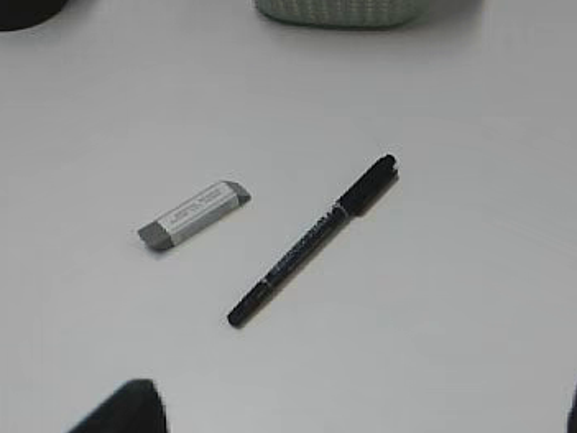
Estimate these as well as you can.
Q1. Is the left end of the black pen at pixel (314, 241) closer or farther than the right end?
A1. Closer.

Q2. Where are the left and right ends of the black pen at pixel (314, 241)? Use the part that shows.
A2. (230, 322) and (397, 160)

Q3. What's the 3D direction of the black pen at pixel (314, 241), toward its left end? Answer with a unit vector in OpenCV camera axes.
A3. [-0.66, 0.62, -0.42]

